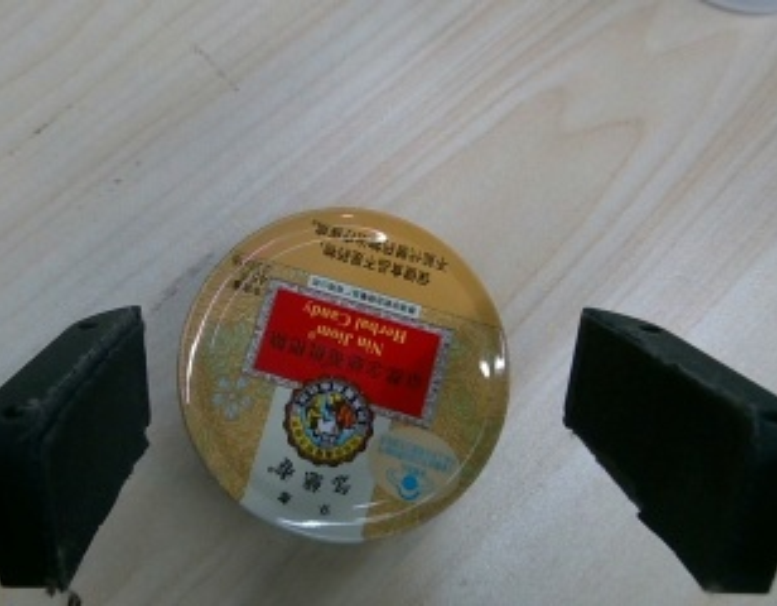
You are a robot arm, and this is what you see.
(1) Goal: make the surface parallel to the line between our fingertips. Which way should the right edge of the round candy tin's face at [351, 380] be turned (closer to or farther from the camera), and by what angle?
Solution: turn it closer to the camera by 1 deg
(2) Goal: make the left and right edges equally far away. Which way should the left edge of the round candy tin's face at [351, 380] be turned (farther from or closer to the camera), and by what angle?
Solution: turn it farther from the camera by 6 deg
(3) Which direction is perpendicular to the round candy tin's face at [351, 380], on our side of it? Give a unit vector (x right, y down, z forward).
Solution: (0.16, -0.18, -0.97)
